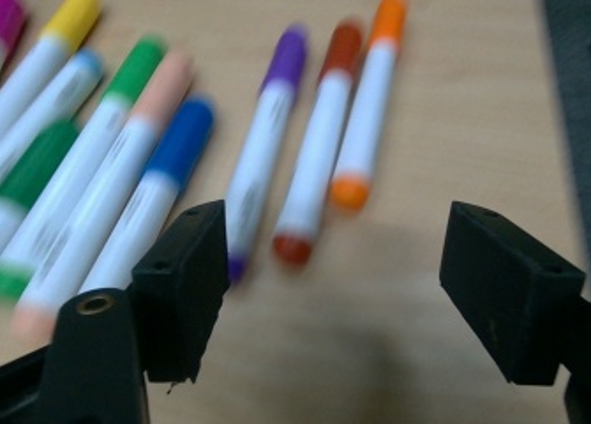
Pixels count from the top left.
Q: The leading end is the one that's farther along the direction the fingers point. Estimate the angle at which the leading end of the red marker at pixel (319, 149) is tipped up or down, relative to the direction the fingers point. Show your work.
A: Ends: upper (353, 20); lower (289, 265)
Axis, lower to upper (right, down, forward): (0.23, -0.86, 0.46)
Fingers: (0.00, -0.31, 0.95)
Result: up by 44°
